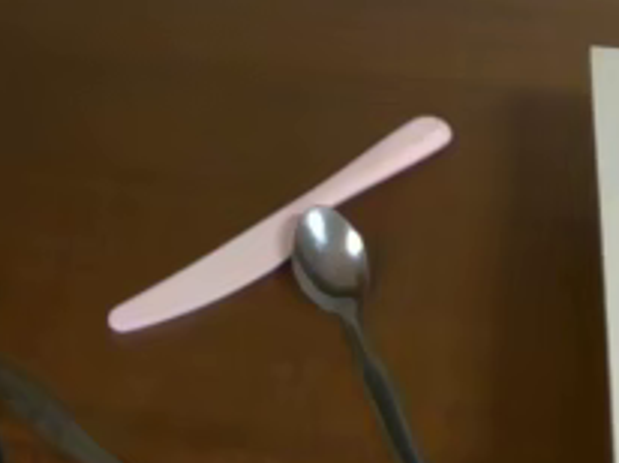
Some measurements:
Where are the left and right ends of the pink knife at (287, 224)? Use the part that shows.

(119, 339) and (443, 118)

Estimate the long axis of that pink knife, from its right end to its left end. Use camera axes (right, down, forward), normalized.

x=-0.69, y=0.48, z=-0.54

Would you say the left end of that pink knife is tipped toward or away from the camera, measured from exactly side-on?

Toward.

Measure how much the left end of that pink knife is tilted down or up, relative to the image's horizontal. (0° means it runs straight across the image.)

Down by 34°.

